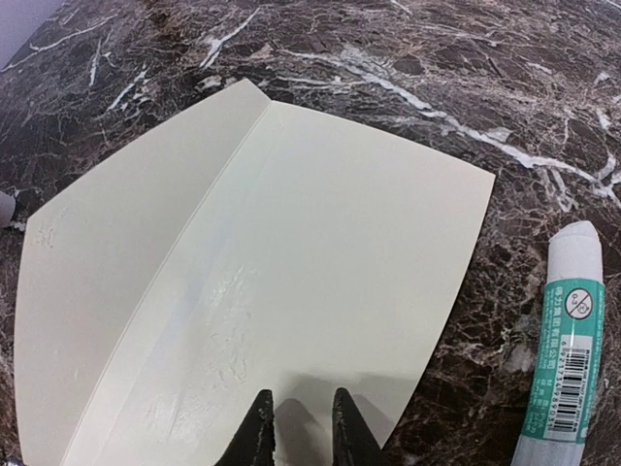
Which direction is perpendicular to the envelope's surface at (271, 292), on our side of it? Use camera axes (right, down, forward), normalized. [-0.15, -0.38, -0.91]
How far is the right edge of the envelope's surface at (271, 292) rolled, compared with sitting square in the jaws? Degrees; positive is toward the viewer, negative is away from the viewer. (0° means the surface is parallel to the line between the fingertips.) 9
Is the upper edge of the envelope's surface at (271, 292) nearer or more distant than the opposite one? more distant
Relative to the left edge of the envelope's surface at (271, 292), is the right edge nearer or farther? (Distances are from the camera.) nearer
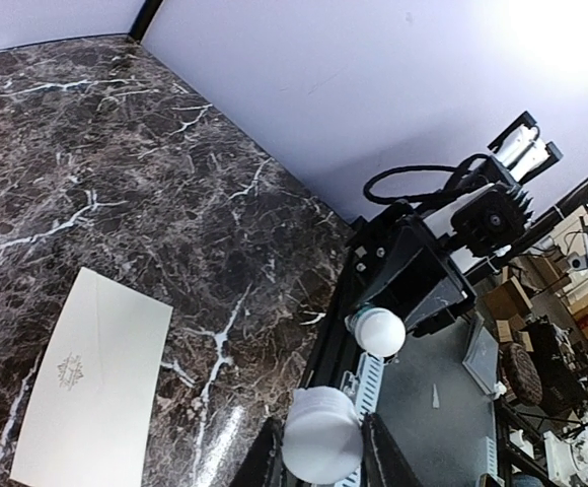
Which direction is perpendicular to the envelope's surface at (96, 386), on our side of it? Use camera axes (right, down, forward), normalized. [0.58, -0.57, -0.58]
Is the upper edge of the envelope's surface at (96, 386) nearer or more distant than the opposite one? more distant
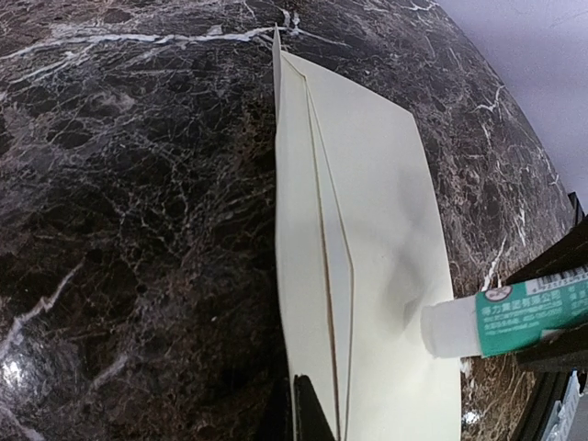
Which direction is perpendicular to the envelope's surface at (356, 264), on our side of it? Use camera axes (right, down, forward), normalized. [0.44, -0.34, -0.83]
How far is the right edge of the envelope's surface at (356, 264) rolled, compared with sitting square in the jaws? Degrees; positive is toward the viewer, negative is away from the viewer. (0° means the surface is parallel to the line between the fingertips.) -26
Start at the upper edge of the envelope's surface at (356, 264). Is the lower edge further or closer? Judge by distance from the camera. closer
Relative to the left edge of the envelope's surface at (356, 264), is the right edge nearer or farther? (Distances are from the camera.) farther
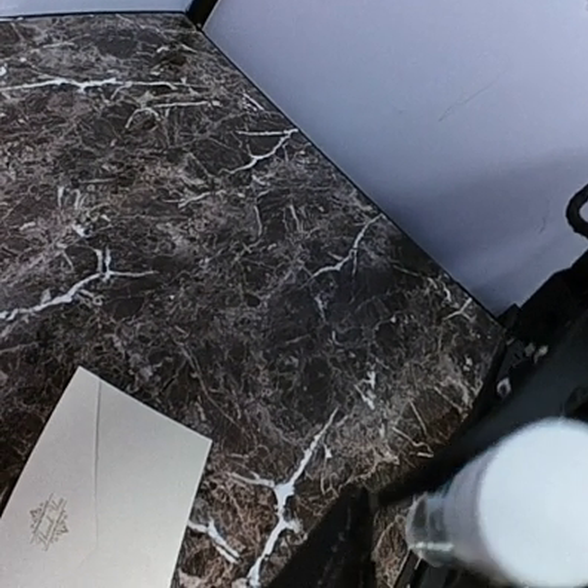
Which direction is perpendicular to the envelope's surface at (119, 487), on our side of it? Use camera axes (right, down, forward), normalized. [0.46, -0.59, -0.67]
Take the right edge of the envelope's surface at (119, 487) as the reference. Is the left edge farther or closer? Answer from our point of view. closer
